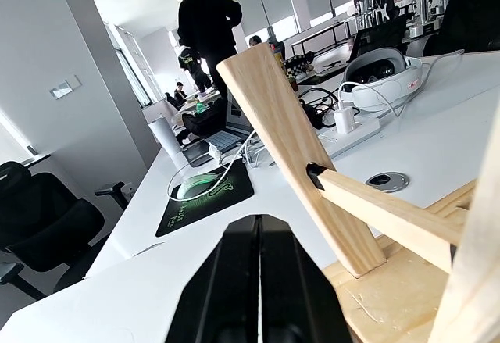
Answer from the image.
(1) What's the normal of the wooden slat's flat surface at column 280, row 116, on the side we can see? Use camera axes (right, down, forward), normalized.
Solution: (0.17, 0.09, -0.98)
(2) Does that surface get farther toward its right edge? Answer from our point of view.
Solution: Yep
